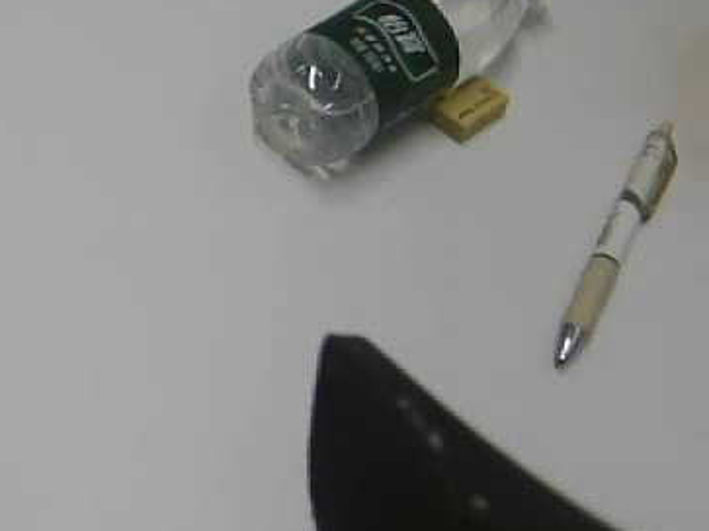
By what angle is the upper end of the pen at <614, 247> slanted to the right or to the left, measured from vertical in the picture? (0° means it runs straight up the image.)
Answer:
26 deg right
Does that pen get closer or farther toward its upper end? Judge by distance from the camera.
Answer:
Farther
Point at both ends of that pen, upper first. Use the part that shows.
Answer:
<675, 124> and <555, 366>
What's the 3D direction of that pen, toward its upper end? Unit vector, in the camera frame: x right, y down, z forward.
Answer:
x=0.46, y=-0.68, z=0.58
